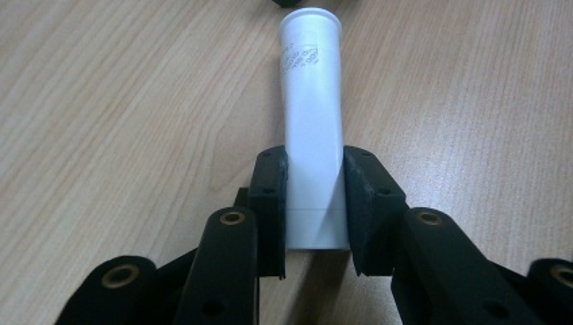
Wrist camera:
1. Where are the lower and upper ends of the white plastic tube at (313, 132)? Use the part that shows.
(318, 248) and (309, 8)
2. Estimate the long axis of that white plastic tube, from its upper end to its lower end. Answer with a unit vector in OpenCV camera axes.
x=0.02, y=0.98, z=-0.20
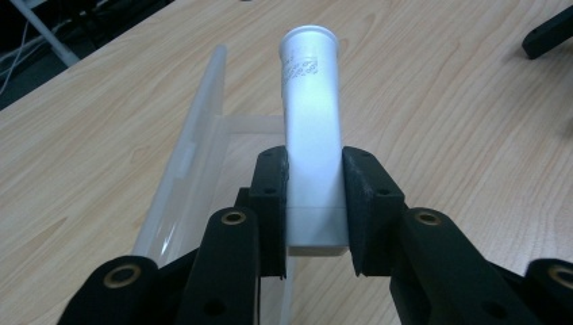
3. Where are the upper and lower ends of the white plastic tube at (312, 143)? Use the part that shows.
(306, 26) and (318, 255)
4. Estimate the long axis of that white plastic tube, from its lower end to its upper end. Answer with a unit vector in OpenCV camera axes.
x=-0.02, y=-0.94, z=0.34
